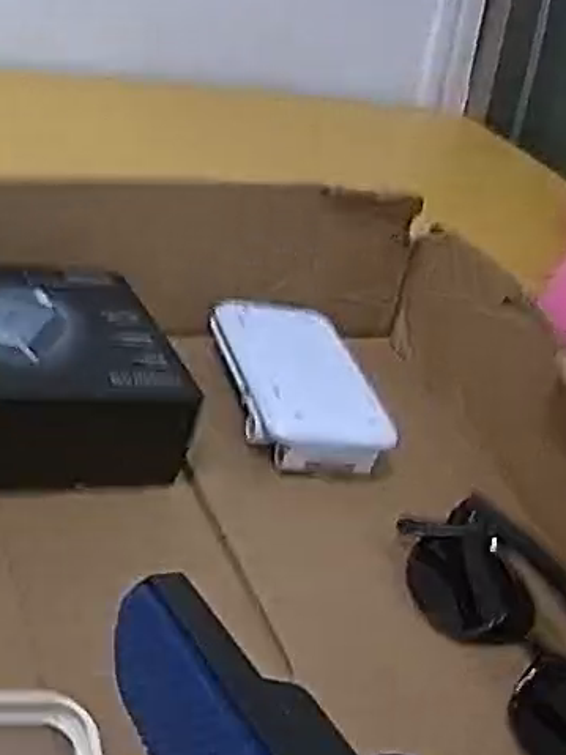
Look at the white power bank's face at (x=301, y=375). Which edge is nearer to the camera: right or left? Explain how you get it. Normal (right, down, forward): x=0.28, y=-0.82, z=-0.50
Result: Left.
